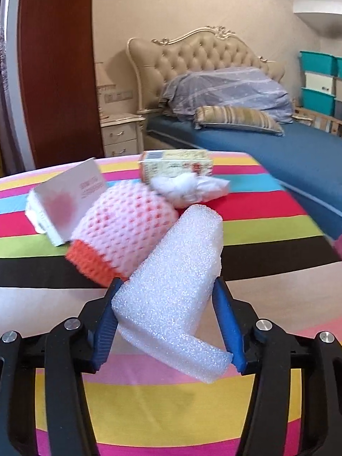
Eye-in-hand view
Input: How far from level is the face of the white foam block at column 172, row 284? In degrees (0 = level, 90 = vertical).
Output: 7 degrees
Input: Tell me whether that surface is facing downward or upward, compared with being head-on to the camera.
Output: up
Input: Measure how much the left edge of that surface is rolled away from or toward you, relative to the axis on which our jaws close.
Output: away by 3 degrees
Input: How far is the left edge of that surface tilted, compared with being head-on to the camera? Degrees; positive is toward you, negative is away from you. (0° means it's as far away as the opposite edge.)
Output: -2
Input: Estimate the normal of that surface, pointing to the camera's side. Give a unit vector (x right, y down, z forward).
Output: [-0.04, -0.72, -0.70]
